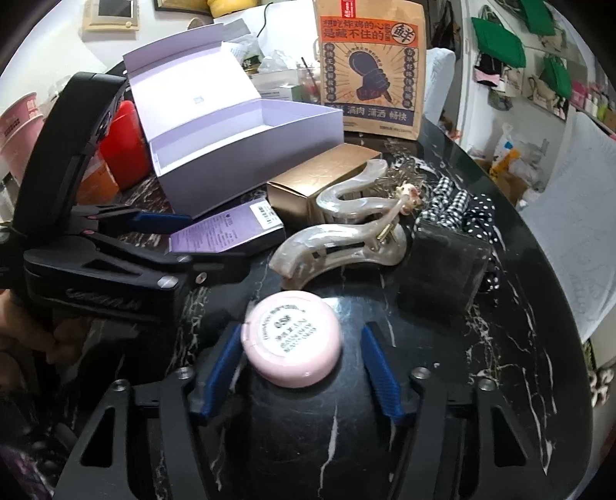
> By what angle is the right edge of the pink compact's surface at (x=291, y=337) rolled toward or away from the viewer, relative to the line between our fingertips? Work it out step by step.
Normal (right, down, forward): (-0.02, -0.69, -0.72)
Line between the fingertips: (1.00, 0.00, 0.02)
Result: 2° toward
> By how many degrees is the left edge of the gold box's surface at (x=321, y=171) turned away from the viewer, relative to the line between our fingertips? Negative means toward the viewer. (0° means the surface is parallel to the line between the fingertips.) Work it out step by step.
Normal (right, down, forward): (-0.10, -0.69, -0.71)
Line between the fingertips: (1.00, 0.00, 0.02)
Result: 7
